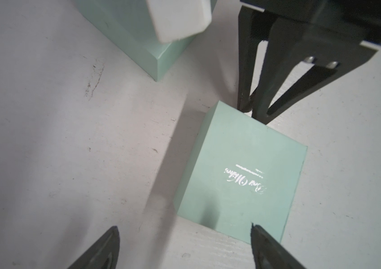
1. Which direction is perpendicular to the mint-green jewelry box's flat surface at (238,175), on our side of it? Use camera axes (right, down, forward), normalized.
[0.23, -0.06, -0.97]
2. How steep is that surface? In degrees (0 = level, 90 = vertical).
3°
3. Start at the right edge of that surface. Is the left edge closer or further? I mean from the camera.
Closer
